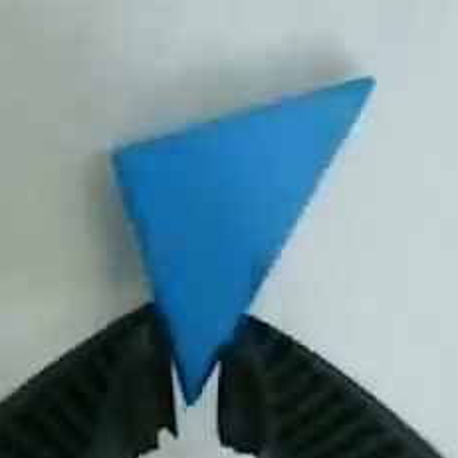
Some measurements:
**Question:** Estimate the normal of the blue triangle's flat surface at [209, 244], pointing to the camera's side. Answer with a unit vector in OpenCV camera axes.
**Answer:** (0.04, 0.23, -0.97)

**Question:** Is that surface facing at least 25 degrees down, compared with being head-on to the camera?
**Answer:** no

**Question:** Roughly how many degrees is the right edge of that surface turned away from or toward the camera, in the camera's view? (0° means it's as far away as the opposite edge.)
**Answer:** 1 degree away

